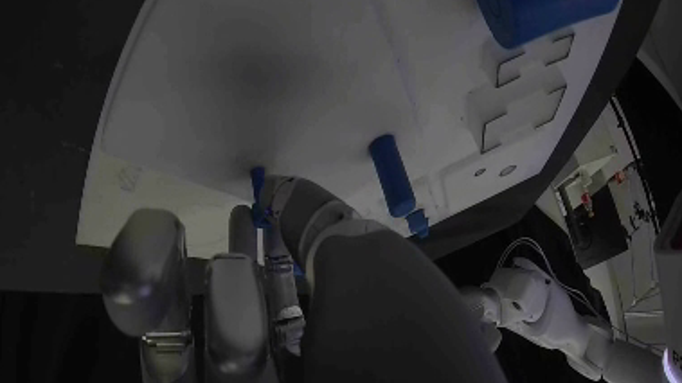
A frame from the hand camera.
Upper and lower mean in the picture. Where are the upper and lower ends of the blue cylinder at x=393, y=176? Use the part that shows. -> x=379, y=137 and x=405, y=215
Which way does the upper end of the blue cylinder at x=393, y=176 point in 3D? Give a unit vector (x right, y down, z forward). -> [-0.30, -0.87, 0.40]
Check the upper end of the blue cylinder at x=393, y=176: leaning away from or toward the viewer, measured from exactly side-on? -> Away
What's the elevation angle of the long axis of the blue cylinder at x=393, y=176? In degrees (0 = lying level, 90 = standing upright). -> 89°
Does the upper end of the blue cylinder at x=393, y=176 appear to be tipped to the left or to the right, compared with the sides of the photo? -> Left
